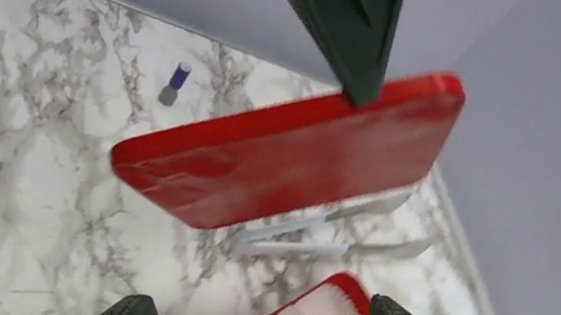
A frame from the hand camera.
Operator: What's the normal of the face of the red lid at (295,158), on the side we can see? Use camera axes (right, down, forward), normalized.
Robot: (0.18, 0.87, -0.46)
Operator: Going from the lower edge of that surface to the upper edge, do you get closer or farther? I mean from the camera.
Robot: closer
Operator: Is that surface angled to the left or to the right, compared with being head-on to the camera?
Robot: right
